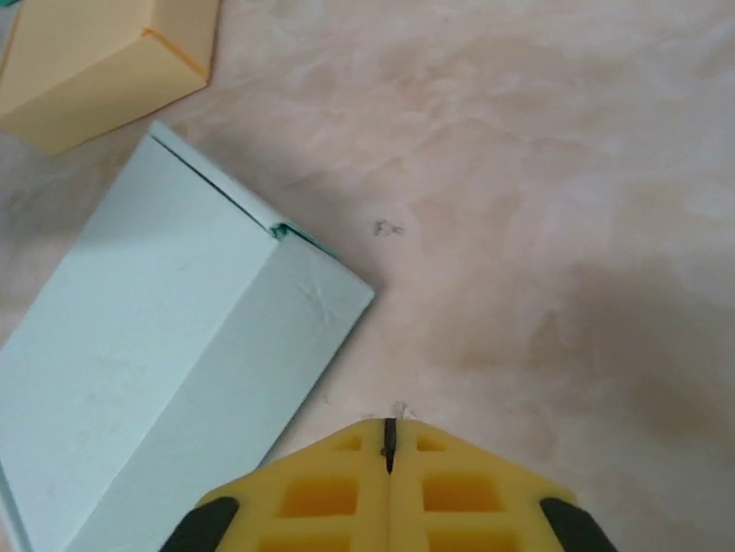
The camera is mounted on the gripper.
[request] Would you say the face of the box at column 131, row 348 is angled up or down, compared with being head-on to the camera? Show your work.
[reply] Normal (right, down, forward): (-0.47, -0.27, -0.84)
Result: Up
